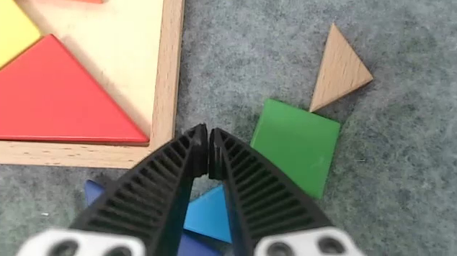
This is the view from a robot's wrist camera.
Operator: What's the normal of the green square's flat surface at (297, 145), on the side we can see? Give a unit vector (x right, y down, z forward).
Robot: (0.01, -0.14, -0.99)
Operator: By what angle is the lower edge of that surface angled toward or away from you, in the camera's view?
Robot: 6 degrees toward
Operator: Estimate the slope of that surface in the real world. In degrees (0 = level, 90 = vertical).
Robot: 2 degrees
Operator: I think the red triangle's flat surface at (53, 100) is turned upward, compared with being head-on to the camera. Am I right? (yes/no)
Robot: Yes
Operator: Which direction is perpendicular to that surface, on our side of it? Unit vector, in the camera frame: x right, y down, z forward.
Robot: (0.07, -0.11, -0.99)
